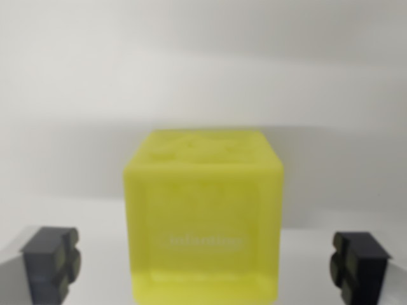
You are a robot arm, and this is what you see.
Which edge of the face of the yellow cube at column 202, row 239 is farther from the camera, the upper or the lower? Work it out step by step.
Normal (right, down, forward): [-0.02, 0.23, -0.97]
Result: The lower edge
